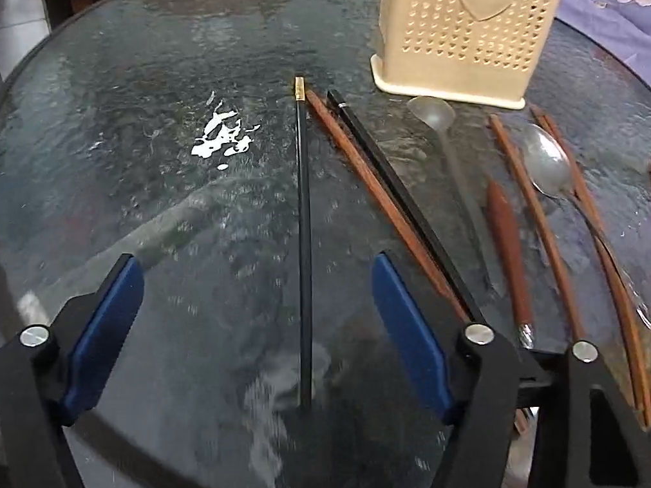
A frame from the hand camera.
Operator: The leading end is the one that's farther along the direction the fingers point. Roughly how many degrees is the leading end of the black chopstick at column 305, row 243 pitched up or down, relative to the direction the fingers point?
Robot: 26° up.
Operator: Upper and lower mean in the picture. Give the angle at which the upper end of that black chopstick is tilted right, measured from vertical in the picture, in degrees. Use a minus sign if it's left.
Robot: -1
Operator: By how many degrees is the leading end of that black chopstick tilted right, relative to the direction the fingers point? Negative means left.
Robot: 4
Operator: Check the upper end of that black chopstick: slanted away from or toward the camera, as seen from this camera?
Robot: Away.
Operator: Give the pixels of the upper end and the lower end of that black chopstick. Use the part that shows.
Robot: column 298, row 76 and column 306, row 409
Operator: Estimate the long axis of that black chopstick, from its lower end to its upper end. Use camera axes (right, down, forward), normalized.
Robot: x=-0.06, y=-0.81, z=0.59
